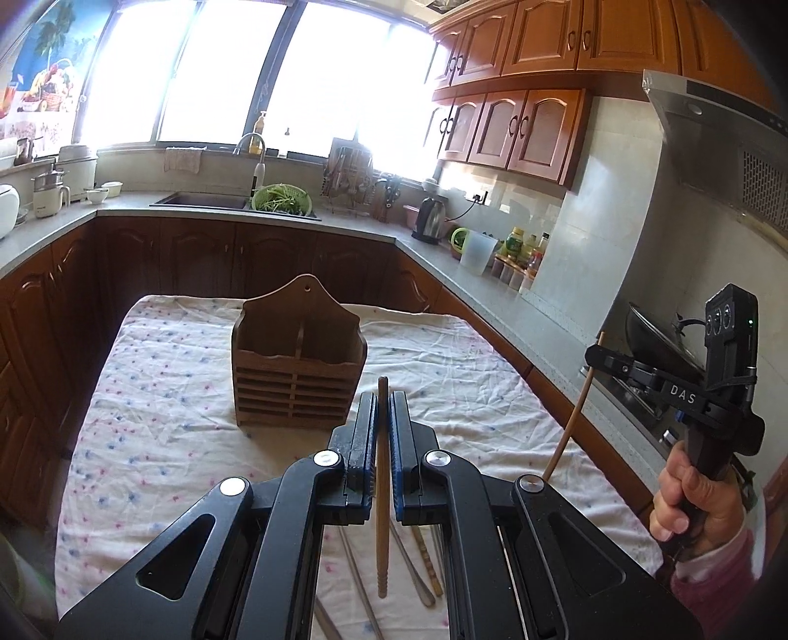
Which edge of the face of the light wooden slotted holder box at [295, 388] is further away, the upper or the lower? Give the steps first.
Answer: Normal (right, down, forward): (0.26, 0.50, -0.83)
Result: the lower edge
